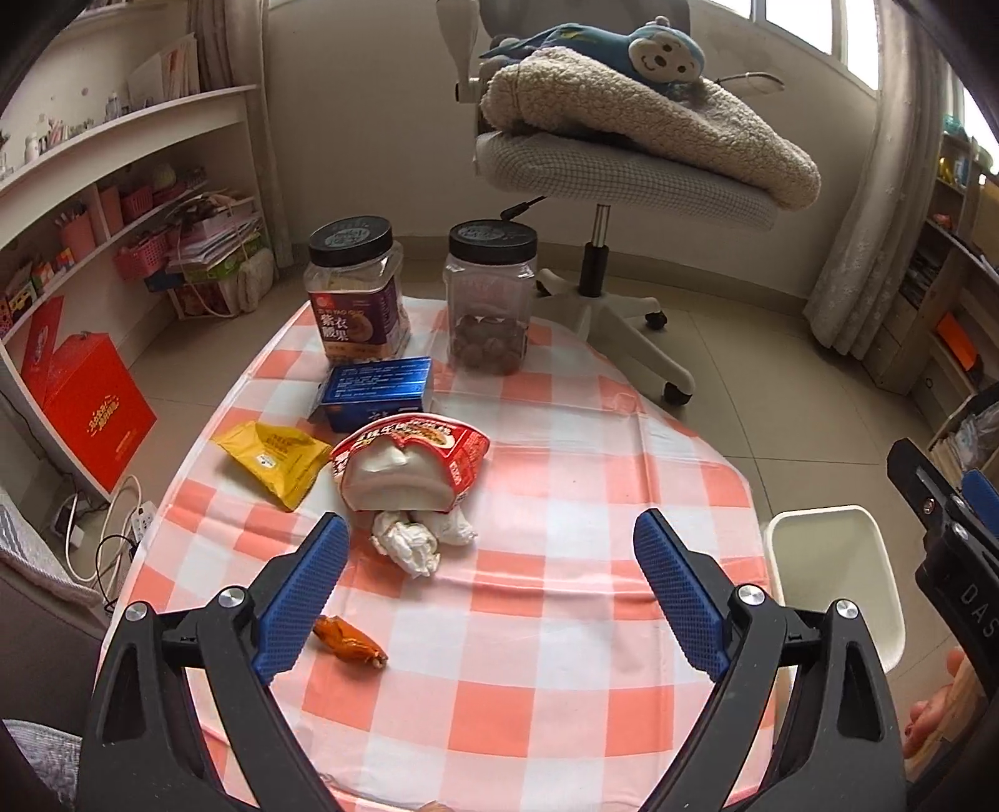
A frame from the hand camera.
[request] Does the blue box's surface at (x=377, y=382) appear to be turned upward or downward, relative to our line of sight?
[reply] upward
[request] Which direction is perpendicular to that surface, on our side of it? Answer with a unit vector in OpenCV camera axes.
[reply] (-0.04, -0.64, -0.77)
